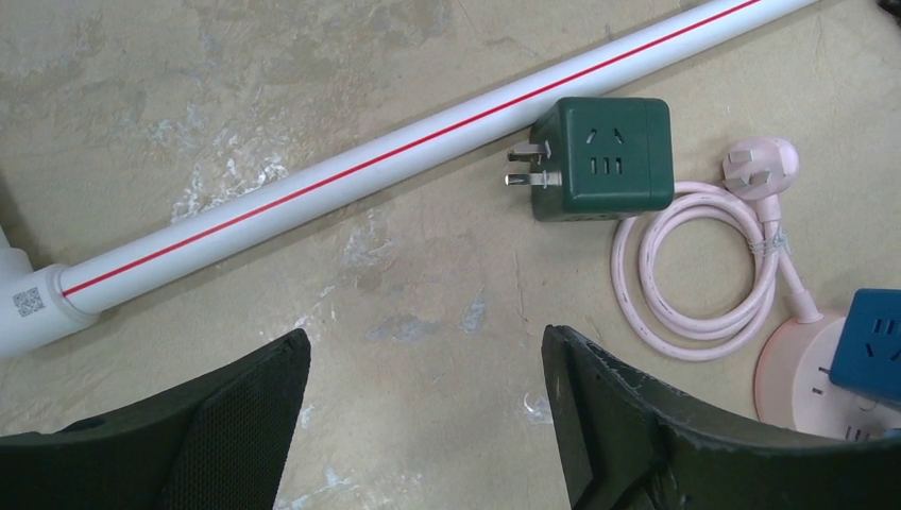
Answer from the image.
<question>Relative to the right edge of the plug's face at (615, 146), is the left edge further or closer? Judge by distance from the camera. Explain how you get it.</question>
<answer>Normal (right, down, forward): x=0.11, y=-0.02, z=-0.99
Result: Closer</answer>
